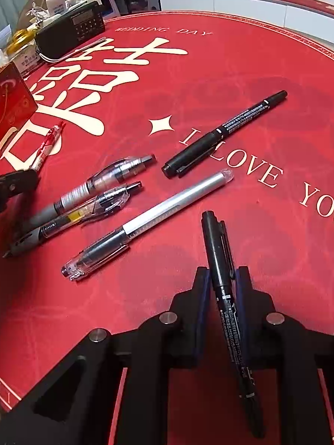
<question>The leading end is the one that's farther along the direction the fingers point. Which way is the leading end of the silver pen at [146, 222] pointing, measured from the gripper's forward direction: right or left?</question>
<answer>Right.</answer>
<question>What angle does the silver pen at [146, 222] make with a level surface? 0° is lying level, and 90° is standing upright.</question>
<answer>1 degree.</answer>
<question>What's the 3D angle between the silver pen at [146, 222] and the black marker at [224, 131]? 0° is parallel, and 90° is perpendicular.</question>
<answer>10 degrees.</answer>
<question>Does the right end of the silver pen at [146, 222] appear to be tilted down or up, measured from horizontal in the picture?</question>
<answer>Up.</answer>
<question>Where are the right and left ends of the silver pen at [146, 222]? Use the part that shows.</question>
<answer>[231, 170] and [64, 277]</answer>
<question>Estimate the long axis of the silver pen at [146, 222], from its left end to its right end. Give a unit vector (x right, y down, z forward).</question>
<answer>x=0.85, y=-0.53, z=0.04</answer>
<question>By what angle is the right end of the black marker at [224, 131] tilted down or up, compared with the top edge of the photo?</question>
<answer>Up by 35 degrees.</answer>
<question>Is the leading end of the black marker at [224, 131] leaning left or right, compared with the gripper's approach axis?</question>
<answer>Right.</answer>
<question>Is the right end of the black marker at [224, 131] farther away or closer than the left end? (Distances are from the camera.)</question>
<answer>Farther away.</answer>
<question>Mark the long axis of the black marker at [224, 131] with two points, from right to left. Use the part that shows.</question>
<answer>[286, 91] and [165, 175]</answer>
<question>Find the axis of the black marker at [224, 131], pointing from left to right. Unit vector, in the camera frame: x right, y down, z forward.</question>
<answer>x=0.75, y=-0.65, z=0.10</answer>
